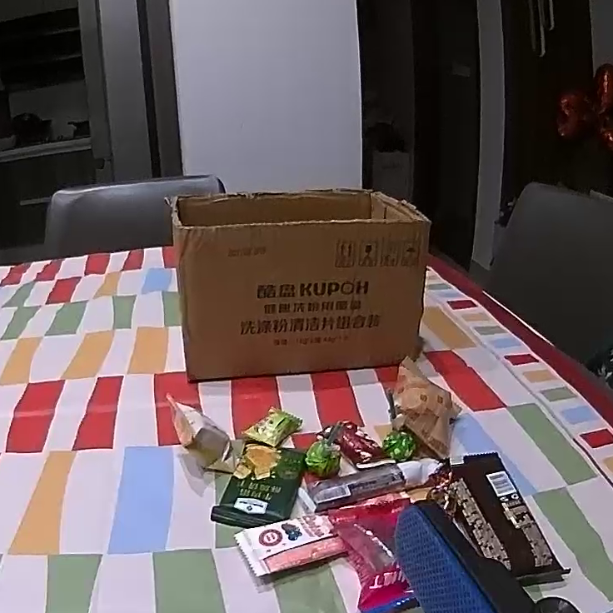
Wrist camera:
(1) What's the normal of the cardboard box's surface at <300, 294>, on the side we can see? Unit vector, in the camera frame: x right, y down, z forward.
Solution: [0.22, 0.41, -0.88]
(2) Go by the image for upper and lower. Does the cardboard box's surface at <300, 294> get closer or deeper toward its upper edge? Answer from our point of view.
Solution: closer
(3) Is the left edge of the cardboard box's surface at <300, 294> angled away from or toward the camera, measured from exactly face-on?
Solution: toward
